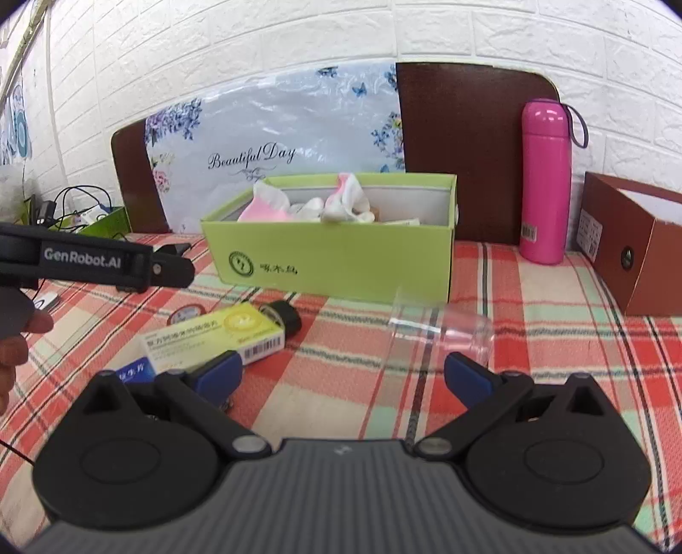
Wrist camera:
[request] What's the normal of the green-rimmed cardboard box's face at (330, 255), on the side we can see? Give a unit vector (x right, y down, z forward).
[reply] [-0.33, 0.57, -0.75]
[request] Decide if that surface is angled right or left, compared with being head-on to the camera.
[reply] left
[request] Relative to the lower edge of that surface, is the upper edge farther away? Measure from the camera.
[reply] no
